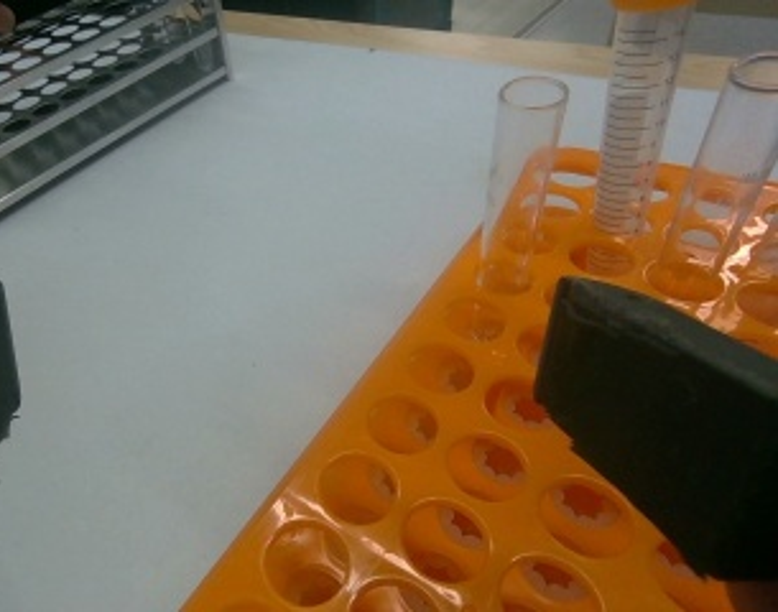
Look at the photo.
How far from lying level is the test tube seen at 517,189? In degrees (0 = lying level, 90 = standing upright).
84°
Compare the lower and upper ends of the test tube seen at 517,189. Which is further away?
The lower end
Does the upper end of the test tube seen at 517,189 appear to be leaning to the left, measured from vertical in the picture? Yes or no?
No
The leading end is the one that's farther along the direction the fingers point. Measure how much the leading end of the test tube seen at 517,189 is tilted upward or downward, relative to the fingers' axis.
Downward by 58°
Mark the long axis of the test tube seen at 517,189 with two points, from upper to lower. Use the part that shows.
538,77 and 497,290
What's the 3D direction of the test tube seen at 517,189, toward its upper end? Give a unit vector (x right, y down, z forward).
[-0.02, -0.63, -0.77]
